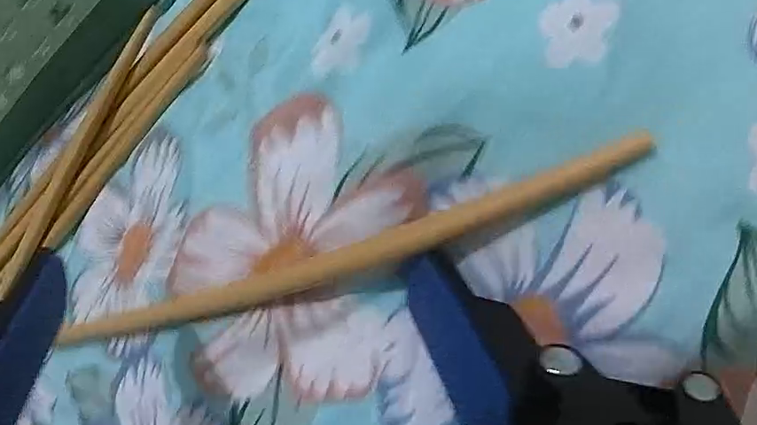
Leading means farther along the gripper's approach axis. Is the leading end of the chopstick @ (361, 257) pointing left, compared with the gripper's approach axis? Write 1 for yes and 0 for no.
1

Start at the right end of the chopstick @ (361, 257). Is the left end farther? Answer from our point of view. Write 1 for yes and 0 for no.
1

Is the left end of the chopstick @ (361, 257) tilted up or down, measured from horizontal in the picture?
down

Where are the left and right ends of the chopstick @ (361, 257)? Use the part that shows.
(54, 339) and (651, 136)

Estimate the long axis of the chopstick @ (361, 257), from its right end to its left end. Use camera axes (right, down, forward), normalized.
x=-0.86, y=0.32, z=0.40

